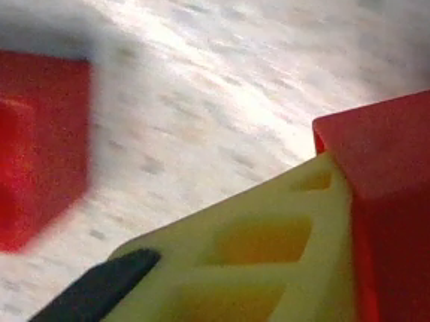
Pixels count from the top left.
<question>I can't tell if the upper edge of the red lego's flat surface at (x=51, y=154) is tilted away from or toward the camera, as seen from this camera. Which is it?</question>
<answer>toward</answer>
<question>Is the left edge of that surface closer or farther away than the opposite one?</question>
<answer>closer</answer>
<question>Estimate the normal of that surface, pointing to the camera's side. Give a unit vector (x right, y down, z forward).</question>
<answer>(0.93, 0.18, -0.33)</answer>
